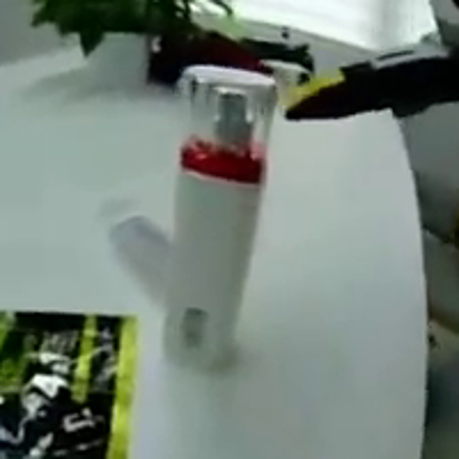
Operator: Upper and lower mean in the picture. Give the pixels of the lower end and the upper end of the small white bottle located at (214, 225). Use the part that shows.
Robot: (190, 365) and (230, 86)
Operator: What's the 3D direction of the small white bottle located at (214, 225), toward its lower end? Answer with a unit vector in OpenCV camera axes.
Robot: (-0.18, 0.90, 0.39)
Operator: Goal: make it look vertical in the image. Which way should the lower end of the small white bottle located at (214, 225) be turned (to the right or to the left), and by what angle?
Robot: turn it 8° right
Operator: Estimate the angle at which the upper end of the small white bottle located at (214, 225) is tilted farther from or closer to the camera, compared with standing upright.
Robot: 3° farther
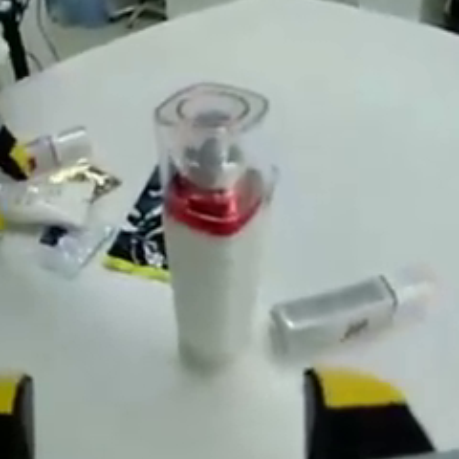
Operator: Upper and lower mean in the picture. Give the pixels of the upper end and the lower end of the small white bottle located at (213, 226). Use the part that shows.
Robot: (205, 84) and (218, 368)
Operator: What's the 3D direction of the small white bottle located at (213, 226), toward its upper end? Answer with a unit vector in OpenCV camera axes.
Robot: (-0.01, -0.79, -0.61)
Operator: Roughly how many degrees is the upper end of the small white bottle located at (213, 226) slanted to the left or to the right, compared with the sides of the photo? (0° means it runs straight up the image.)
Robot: 2° left
